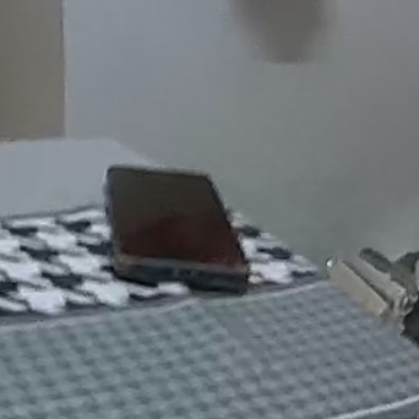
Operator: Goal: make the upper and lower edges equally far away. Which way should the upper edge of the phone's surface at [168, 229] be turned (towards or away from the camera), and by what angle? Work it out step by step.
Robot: Normal (right, down, forward): [0.15, -0.93, -0.34]
Result: Turn it towards the camera by 68 deg.
